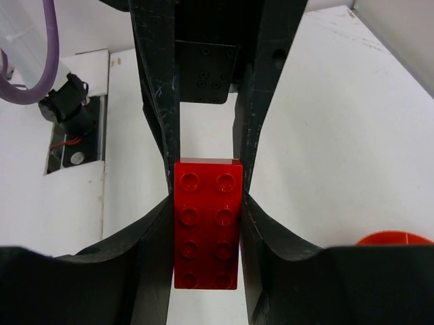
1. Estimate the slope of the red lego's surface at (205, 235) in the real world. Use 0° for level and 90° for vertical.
41°.
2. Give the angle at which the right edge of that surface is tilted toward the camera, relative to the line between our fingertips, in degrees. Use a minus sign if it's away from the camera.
-3
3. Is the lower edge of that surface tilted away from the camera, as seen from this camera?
Yes.
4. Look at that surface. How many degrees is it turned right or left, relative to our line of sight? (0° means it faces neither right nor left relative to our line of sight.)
0°.
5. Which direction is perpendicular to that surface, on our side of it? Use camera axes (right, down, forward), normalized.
x=0.04, y=0.13, z=-0.99
